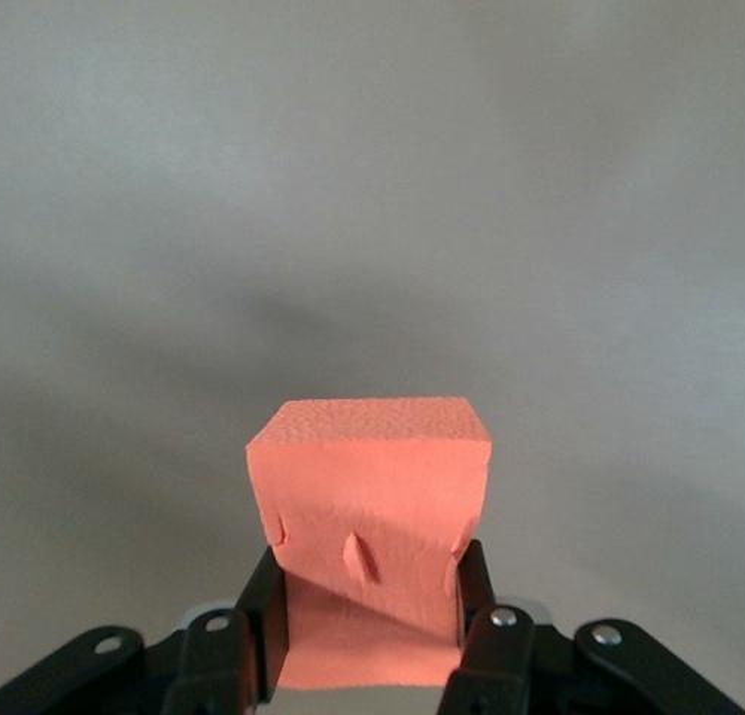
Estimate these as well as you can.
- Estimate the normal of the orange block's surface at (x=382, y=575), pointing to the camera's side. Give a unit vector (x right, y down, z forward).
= (-0.09, 0.24, -0.97)
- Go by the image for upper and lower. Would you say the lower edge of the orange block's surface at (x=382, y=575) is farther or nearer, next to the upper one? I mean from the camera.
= Farther
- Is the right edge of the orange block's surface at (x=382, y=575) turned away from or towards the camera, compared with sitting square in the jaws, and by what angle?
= 2° towards the camera
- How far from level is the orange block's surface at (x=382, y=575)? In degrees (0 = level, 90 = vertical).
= 13°
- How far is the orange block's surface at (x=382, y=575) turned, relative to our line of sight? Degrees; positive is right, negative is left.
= -4
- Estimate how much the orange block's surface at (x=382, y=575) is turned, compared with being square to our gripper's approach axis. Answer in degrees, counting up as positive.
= -7
